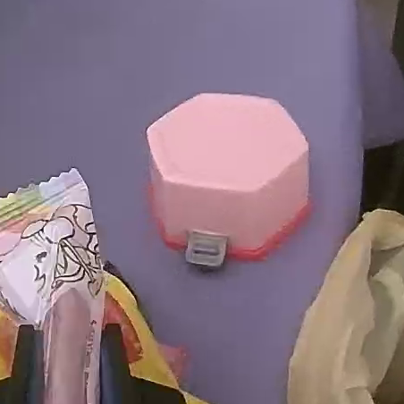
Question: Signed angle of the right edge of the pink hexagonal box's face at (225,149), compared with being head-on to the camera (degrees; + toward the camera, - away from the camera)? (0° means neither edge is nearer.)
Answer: 4

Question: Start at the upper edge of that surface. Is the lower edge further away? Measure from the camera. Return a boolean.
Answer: false

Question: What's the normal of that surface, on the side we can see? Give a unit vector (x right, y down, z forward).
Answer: (-0.07, -0.70, -0.71)

